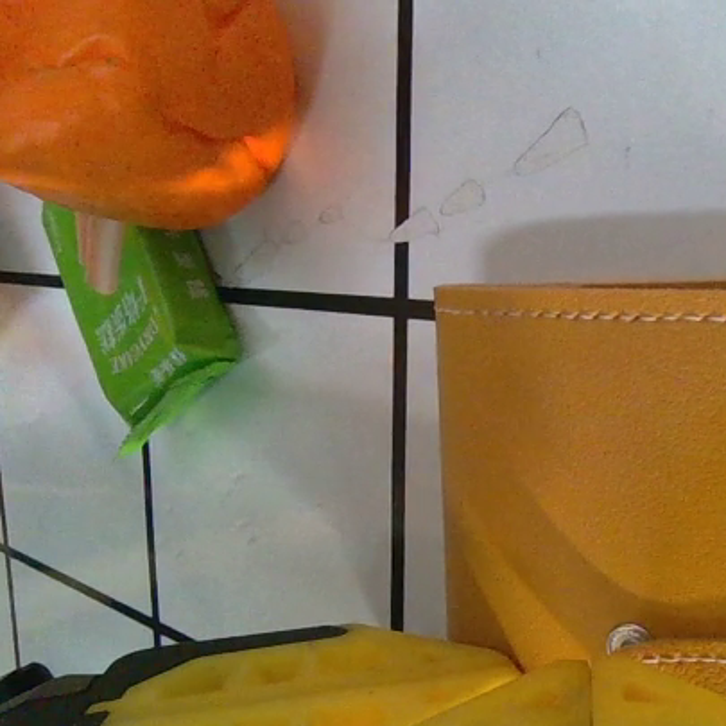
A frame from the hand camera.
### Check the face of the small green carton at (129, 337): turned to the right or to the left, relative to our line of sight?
To the left

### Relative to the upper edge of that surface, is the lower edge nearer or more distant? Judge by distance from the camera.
More distant

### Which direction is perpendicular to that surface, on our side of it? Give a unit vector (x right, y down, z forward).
x=-0.75, y=0.09, z=-0.65

